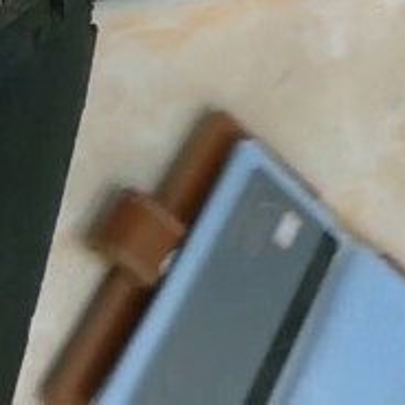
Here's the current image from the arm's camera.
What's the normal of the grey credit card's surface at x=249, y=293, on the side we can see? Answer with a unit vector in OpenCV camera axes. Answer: [0.63, 0.12, -0.77]
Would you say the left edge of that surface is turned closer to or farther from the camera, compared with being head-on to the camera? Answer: Closer.
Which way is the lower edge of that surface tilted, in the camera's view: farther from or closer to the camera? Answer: Farther.
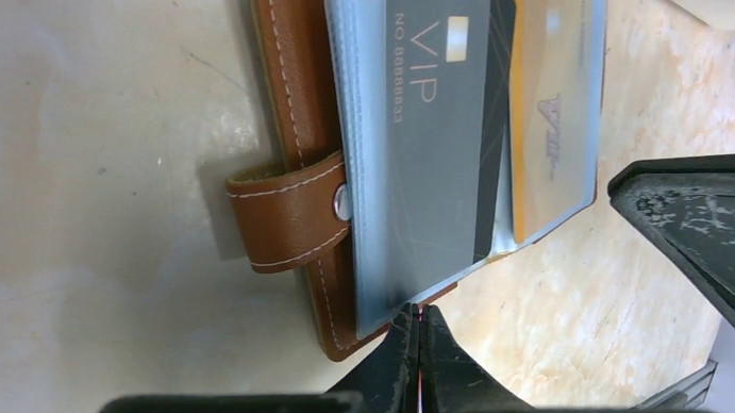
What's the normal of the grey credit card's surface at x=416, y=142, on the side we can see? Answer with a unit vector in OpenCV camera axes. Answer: [0.65, 0.27, -0.71]
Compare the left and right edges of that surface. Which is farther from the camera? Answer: The right edge.
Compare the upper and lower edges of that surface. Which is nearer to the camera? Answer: The upper edge.
